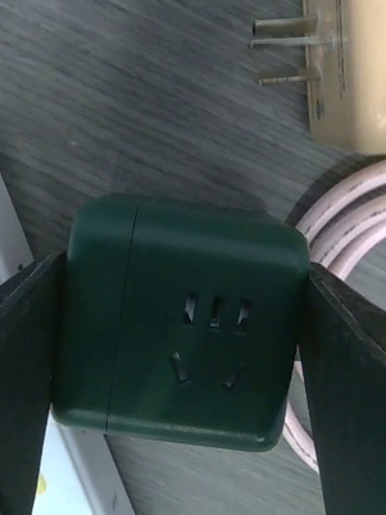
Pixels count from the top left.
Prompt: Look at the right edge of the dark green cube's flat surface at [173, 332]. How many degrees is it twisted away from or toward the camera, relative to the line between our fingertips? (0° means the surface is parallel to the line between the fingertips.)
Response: 1 degree away

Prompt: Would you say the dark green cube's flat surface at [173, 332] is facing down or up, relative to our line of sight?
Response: down

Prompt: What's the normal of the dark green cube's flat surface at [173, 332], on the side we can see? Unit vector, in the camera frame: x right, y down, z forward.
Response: [0.02, 0.11, -0.99]

